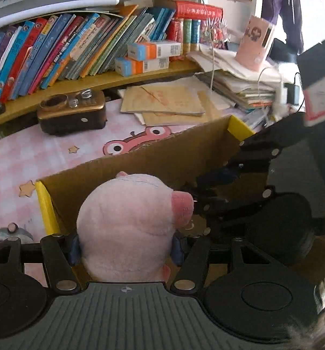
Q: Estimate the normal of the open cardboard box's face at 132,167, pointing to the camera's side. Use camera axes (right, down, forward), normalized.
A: (0.54, 0.63, -0.56)
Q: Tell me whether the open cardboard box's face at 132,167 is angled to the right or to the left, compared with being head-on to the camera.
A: right
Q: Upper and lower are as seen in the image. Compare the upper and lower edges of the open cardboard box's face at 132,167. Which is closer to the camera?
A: upper
